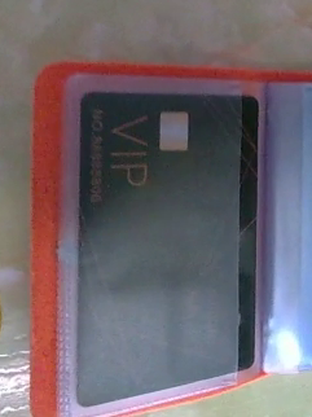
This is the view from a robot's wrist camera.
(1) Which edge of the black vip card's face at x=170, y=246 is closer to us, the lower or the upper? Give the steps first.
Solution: Normal (right, down, forward): (0.25, 0.19, -0.95)
Result: upper
